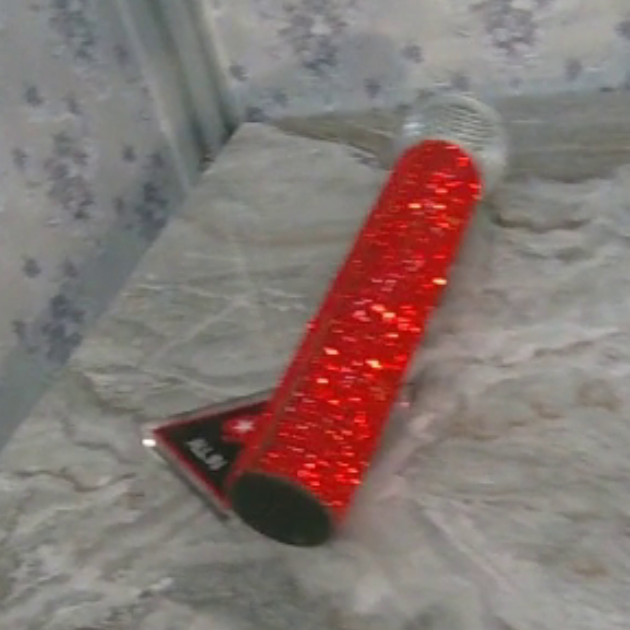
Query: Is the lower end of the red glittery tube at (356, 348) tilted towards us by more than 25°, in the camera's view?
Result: Yes.
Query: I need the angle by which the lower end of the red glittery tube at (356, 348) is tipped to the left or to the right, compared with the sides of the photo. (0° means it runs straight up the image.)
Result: Left by 26°.
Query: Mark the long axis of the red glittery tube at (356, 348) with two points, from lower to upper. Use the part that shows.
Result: (265, 534) and (455, 145)
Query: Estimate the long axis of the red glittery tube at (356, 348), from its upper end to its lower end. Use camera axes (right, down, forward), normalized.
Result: x=-0.35, y=0.64, z=-0.68
